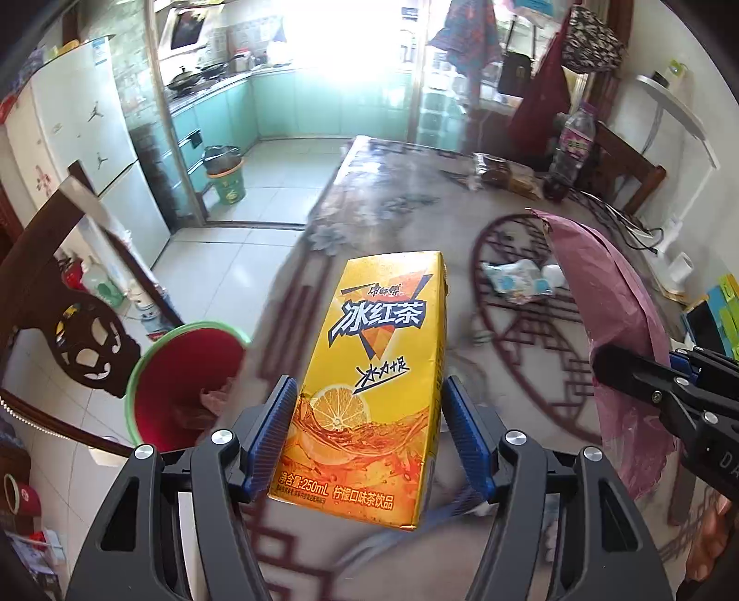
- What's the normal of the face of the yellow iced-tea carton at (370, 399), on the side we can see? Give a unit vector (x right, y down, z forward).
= x=-0.26, y=-0.65, z=-0.72
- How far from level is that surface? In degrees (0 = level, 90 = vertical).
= 18°
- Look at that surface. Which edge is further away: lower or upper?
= Upper
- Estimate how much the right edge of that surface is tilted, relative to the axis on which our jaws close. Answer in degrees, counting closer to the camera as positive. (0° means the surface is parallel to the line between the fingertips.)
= 16
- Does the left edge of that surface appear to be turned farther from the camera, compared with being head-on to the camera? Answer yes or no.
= Yes
